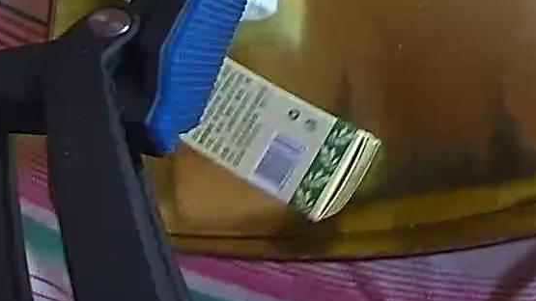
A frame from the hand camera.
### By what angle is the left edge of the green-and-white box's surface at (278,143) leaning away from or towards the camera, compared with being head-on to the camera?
Away by 13 deg.

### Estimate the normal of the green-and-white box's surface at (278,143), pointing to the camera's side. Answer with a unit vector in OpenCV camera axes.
[-0.24, -0.04, -0.97]

